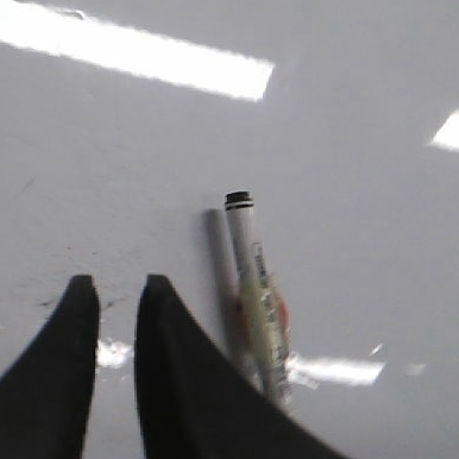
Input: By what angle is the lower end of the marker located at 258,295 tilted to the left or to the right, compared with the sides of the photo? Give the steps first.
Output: Ends: lower 283,410; upper 235,192
Result: Right by 12°.
